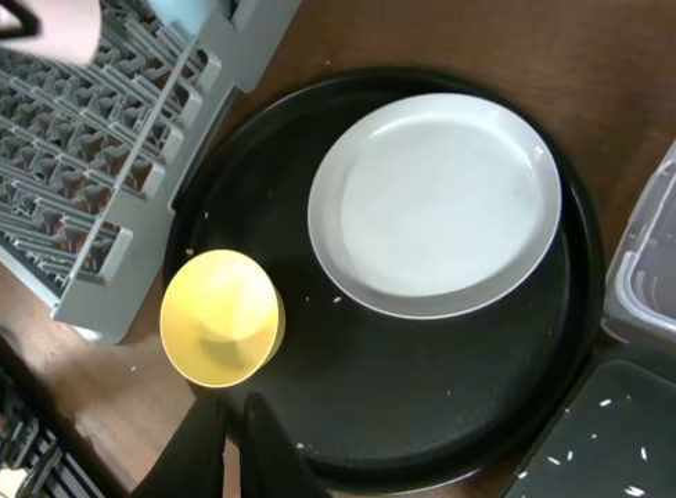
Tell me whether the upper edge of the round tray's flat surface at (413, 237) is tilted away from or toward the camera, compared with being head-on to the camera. Away.
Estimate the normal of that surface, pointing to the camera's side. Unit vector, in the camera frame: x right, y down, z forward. [-0.27, -0.21, -0.94]
